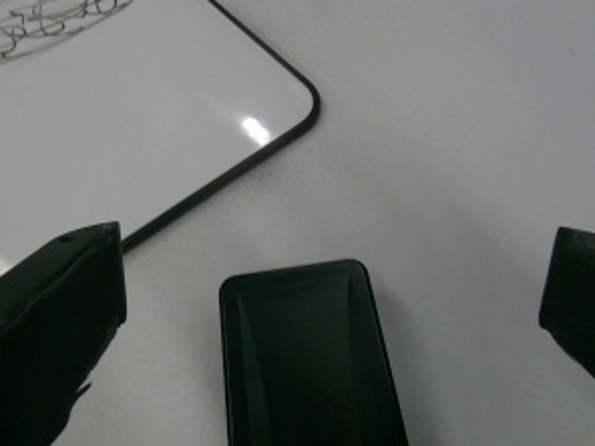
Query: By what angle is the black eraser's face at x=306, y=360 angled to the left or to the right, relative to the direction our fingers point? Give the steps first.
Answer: Normal (right, down, forward): x=-0.03, y=-0.41, z=-0.91
Fingers: x=-0.03, y=-0.35, z=0.94
Result: left by 4 degrees
